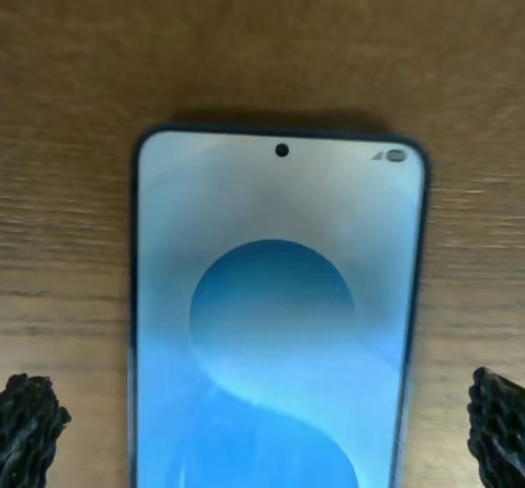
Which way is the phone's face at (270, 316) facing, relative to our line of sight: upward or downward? Down
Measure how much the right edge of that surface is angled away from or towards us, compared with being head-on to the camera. Away by 1 degree
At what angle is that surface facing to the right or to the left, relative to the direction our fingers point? 0 degrees
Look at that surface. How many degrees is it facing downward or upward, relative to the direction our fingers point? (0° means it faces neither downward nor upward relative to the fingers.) Up by 18 degrees
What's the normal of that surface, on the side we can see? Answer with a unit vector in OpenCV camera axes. (-0.01, 0.14, -0.99)
